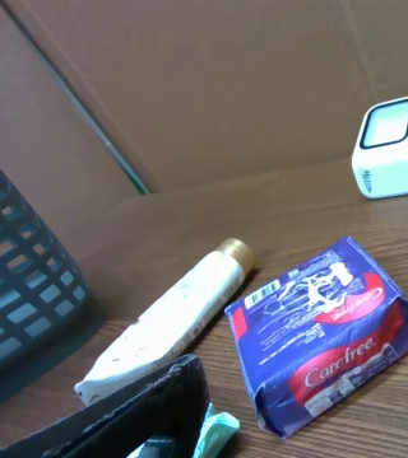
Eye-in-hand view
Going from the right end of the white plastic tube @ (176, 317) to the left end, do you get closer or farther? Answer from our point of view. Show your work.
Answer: Ends: left (85, 404); right (248, 248)
Axis, right to left (right, down, forward): x=-0.65, y=0.58, z=-0.50
Result: Closer.
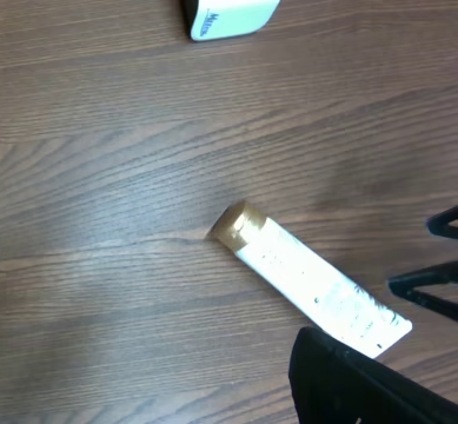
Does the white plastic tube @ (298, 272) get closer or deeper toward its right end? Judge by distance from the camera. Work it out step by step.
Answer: Ends: right (387, 349); left (226, 210)
Axis, left to right (right, down, forward): x=0.73, y=0.67, z=0.17
Result: Deeper.
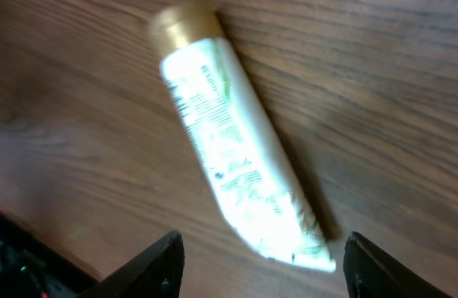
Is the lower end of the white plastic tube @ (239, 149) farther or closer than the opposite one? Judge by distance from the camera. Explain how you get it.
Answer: Ends: lower (306, 285); upper (171, 7)
Axis, upper to lower (right, down, forward): x=0.44, y=0.88, z=0.17
Result: Farther.
